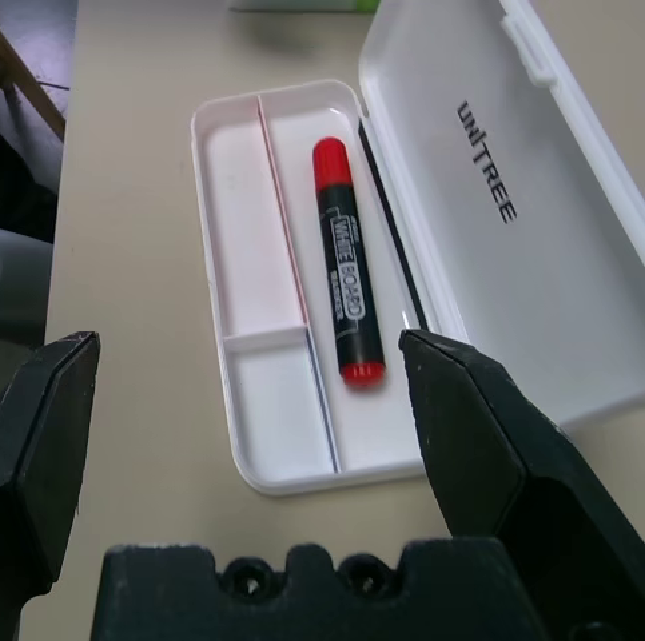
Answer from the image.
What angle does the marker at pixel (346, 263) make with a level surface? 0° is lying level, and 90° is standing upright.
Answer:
0 degrees.
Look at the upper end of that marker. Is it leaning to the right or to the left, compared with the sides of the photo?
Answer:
Left.
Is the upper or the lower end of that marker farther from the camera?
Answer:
Upper.
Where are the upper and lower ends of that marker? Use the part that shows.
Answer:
(326, 138) and (365, 386)
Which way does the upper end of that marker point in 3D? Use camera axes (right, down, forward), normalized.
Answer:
[-0.11, -0.90, 0.42]
